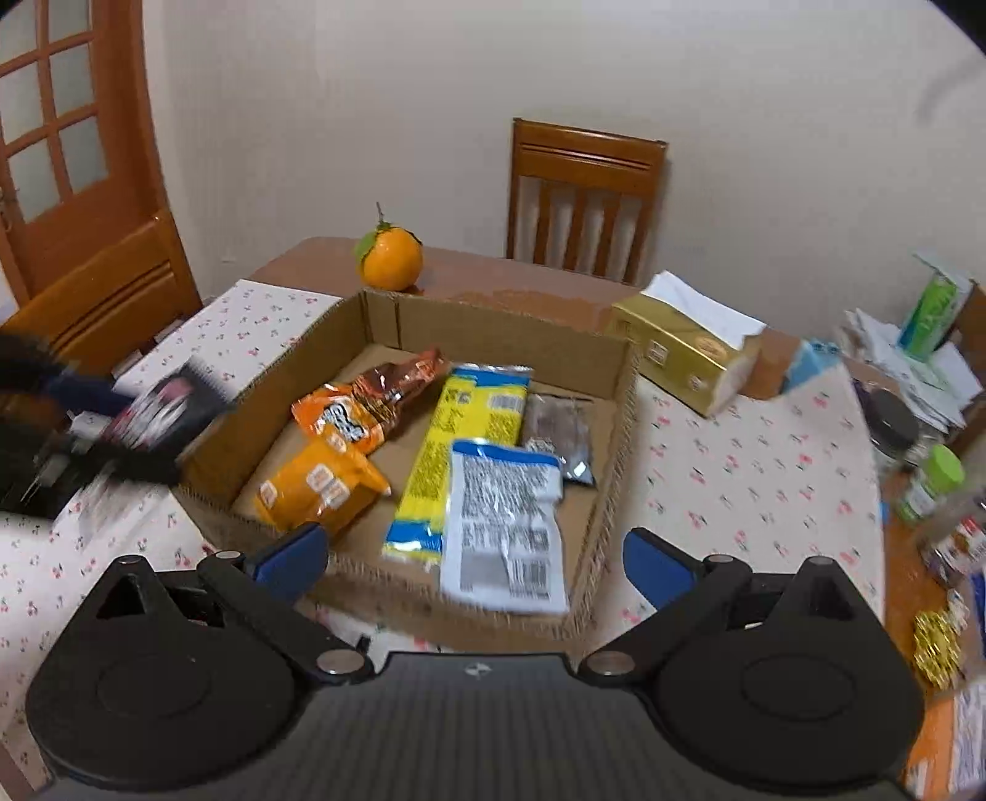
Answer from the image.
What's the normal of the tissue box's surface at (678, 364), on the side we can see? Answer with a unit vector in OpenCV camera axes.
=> (-0.77, 0.38, -0.52)
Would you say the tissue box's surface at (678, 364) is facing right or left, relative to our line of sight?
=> left
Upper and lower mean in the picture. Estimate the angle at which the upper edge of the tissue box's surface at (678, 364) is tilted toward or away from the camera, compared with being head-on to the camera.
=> toward the camera by 22°
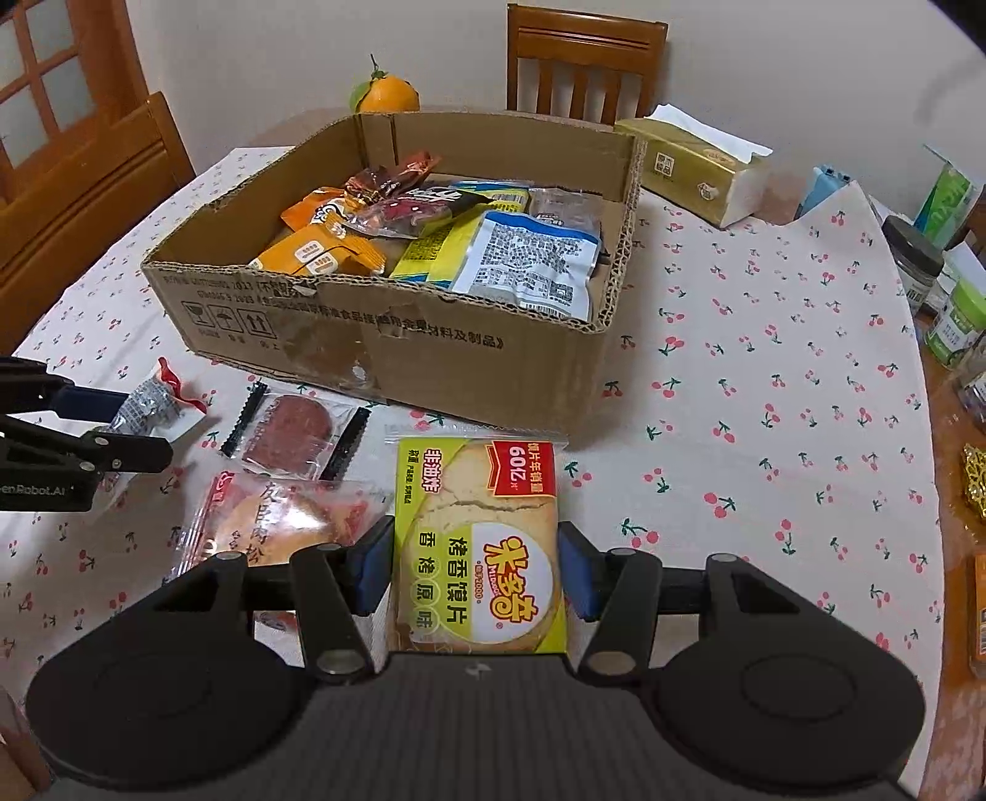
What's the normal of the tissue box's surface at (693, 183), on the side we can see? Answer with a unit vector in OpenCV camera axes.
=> (-0.76, 0.50, -0.42)
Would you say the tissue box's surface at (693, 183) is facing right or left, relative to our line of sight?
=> left
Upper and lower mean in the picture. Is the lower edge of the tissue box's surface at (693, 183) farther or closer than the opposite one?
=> farther
